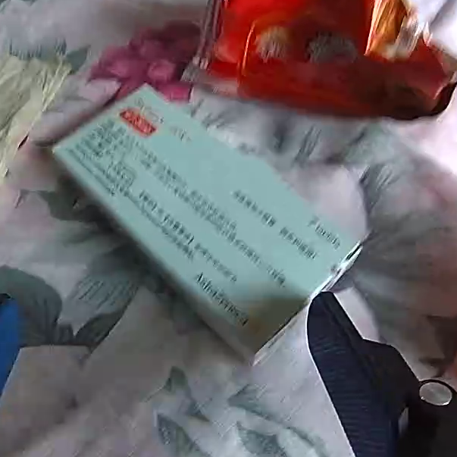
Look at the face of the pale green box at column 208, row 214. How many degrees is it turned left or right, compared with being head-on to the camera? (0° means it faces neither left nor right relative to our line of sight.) Left by 6 deg.
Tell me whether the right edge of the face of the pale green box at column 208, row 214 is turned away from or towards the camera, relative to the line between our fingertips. Towards.
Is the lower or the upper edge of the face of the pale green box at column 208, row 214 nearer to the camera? Lower.
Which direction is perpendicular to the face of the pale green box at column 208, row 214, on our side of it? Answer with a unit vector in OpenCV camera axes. x=-0.06, y=-0.46, z=-0.88
